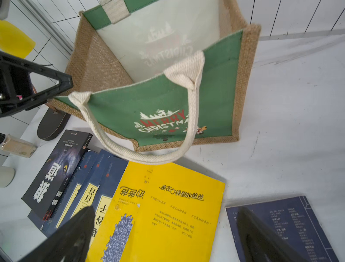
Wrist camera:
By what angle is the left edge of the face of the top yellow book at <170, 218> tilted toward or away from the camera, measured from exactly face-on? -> 4° away
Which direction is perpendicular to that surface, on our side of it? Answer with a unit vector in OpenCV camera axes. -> [-0.06, -0.39, -0.92]
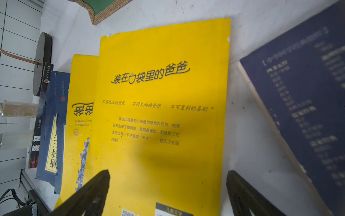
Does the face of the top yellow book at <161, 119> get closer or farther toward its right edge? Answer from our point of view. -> Closer
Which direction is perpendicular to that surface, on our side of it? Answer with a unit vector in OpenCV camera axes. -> [-0.31, -0.08, -0.95]
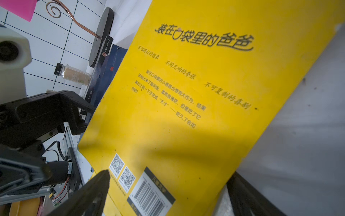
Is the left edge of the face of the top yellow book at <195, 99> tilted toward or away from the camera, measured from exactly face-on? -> Away
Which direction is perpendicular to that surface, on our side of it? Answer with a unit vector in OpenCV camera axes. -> [-0.46, -0.17, -0.87]
